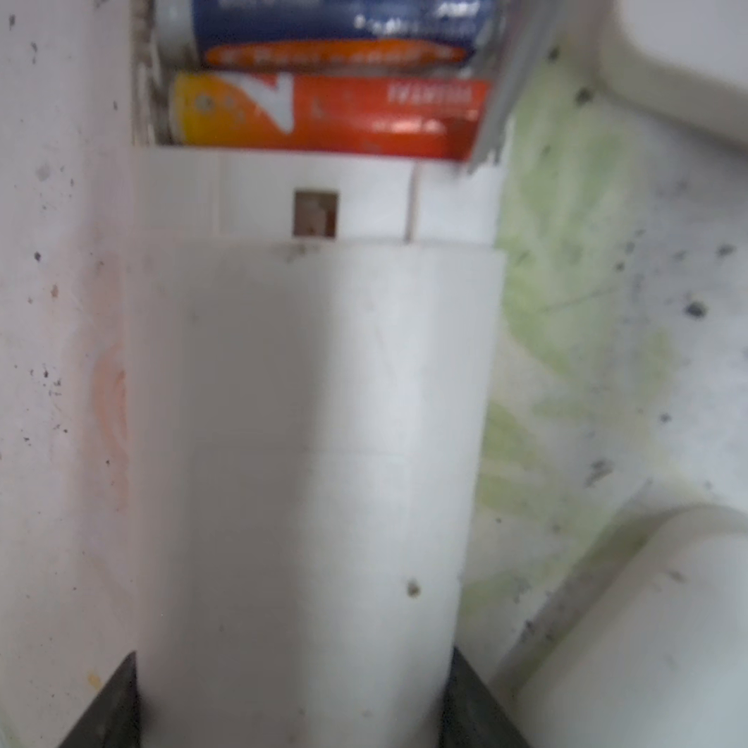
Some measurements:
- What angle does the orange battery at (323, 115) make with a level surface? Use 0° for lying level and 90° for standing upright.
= 21 degrees
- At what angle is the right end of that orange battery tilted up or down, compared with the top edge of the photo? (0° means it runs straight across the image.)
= 3 degrees down
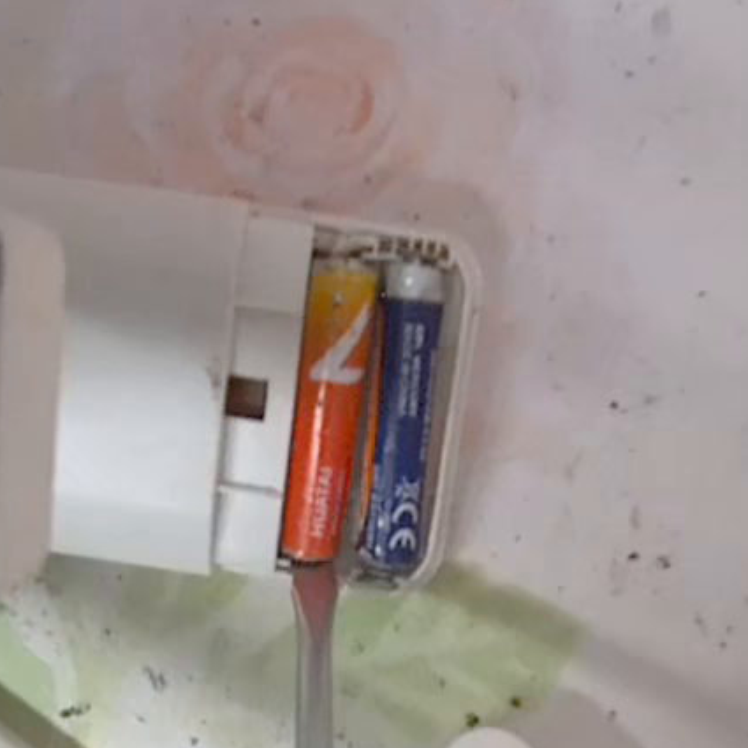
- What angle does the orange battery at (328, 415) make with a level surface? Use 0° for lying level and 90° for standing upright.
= 15 degrees
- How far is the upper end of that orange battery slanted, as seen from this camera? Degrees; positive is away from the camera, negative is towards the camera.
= 2
